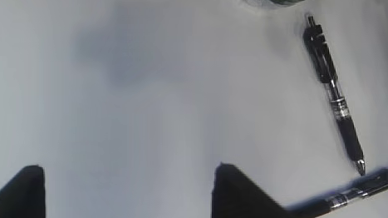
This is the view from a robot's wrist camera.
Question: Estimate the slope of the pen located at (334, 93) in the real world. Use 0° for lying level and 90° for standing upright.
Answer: 1 deg.

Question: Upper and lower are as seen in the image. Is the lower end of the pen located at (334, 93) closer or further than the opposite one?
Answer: Further.

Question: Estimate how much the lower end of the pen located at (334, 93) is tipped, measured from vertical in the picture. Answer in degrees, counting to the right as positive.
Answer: 20

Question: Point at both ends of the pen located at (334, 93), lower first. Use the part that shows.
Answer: (363, 175) and (307, 17)

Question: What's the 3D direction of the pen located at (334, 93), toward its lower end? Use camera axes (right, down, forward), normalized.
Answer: [0.35, 0.91, 0.22]

